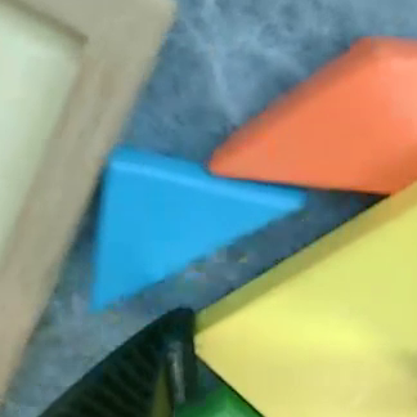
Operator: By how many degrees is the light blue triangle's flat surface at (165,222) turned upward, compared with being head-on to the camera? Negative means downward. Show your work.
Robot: Normal (right, down, forward): x=-0.09, y=0.42, z=-0.91
Result: -26
